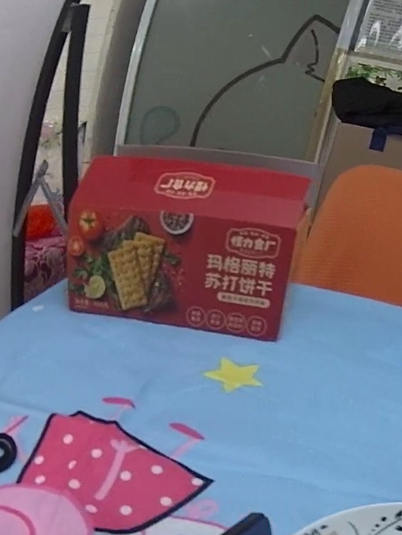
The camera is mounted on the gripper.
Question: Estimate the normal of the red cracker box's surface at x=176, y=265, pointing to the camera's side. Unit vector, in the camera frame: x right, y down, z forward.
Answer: x=-0.30, y=0.26, z=-0.92

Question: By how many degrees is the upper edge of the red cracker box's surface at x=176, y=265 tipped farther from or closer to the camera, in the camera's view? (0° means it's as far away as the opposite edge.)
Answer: closer by 16°

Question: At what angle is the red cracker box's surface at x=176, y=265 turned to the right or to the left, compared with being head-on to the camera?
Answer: left by 21°

